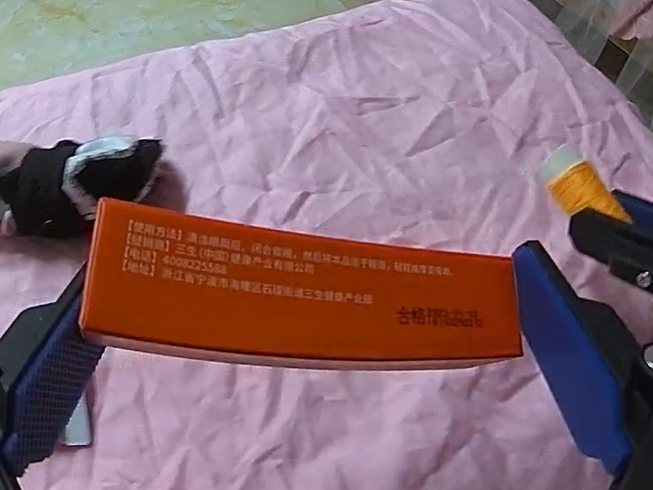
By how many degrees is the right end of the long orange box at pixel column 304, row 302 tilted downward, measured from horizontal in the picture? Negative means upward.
6
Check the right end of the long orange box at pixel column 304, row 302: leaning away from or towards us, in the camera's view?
away
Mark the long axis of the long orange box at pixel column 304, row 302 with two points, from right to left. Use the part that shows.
column 525, row 313 and column 86, row 267
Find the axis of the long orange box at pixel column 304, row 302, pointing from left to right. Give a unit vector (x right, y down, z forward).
x=0.94, y=0.13, z=0.32
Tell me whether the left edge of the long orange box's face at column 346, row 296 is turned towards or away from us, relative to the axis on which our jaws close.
towards
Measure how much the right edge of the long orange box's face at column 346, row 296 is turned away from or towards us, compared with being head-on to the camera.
away by 24 degrees
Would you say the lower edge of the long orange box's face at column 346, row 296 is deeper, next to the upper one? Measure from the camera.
no
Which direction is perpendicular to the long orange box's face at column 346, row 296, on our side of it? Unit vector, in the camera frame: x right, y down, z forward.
x=0.36, y=-0.26, z=-0.90
